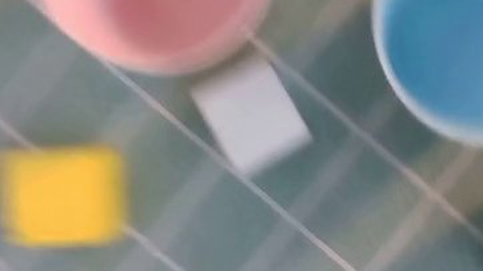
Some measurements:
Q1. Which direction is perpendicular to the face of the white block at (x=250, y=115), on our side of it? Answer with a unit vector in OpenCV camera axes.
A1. (-0.09, 0.05, -0.99)

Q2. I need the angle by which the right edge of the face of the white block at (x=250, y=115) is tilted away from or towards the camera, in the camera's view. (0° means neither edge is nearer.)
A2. 5 deg towards the camera

